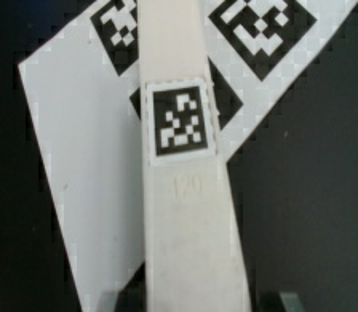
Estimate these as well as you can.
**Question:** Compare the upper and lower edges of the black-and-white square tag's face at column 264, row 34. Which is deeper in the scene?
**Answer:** the upper edge

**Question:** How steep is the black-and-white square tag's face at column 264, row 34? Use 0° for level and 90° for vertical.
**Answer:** 0°

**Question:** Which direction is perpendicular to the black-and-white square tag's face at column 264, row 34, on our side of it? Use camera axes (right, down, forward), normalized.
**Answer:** [-0.13, -0.61, -0.78]

